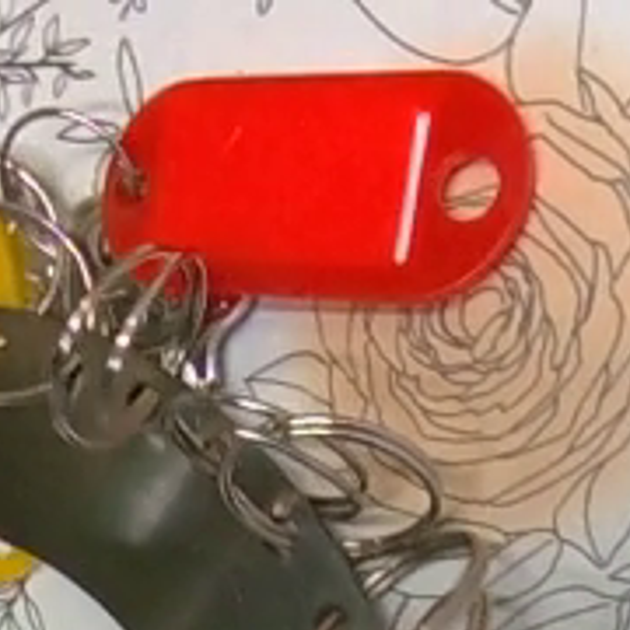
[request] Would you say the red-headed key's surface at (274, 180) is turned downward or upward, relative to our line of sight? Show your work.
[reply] Normal (right, down, forward): x=-0.48, y=-0.19, z=-0.86
Result: Up.
